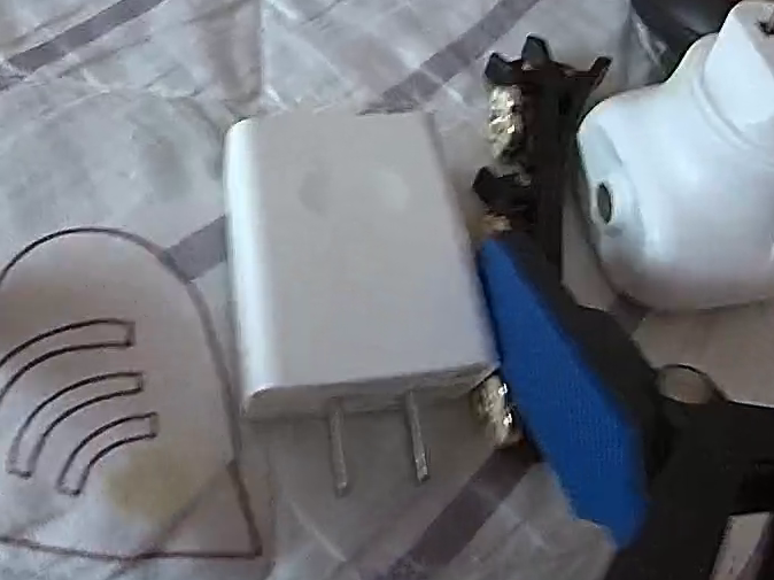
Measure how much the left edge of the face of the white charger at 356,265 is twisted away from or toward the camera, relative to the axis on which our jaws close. 2° away
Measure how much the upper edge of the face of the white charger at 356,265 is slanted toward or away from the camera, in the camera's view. 27° away
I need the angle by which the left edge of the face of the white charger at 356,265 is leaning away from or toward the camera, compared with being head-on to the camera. 11° toward
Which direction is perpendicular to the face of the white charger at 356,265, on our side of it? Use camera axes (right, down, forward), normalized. (0.20, -0.41, -0.89)
